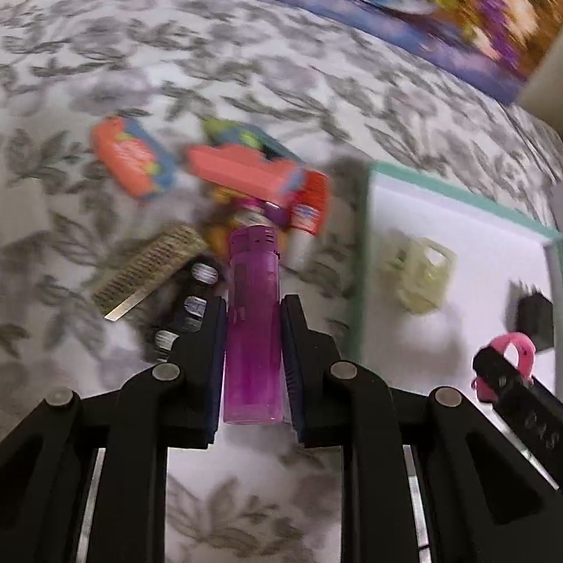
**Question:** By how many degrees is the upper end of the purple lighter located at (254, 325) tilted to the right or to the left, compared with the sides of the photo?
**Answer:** Left by 1 deg

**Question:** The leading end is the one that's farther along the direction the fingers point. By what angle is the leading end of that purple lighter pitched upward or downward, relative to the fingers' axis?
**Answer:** Up by 50 deg

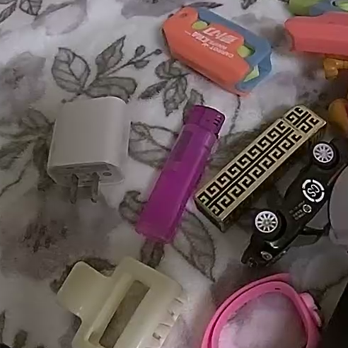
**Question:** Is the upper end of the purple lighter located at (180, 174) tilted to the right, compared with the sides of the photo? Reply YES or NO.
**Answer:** YES

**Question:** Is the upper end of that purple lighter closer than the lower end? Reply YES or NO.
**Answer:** NO

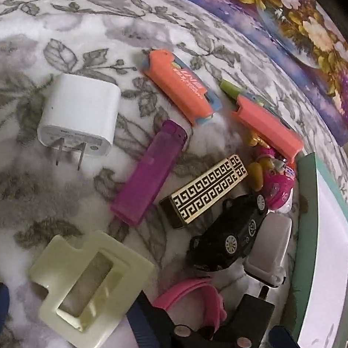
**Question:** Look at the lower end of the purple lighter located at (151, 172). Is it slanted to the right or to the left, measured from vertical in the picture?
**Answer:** Left

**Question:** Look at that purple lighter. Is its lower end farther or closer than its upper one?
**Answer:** Closer

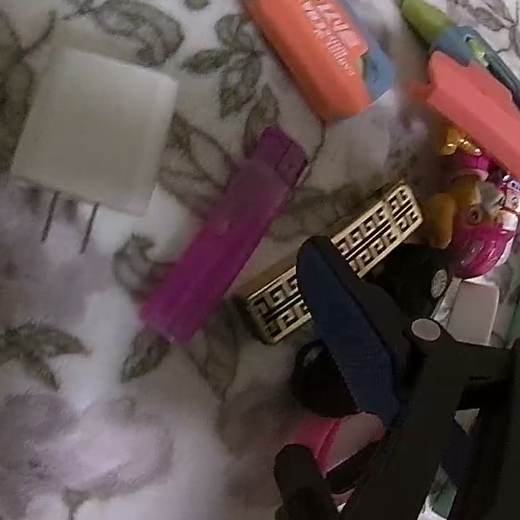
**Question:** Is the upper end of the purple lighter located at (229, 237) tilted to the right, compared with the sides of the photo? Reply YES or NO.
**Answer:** YES

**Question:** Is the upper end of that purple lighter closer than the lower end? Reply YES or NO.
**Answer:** NO

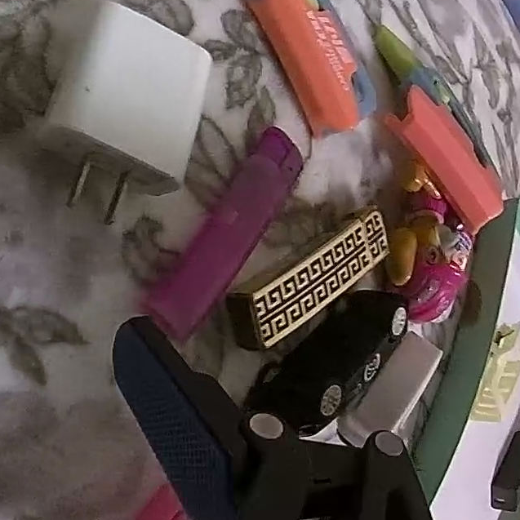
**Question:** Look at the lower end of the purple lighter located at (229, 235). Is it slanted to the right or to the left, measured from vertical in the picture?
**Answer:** Left

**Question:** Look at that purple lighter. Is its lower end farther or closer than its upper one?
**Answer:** Closer

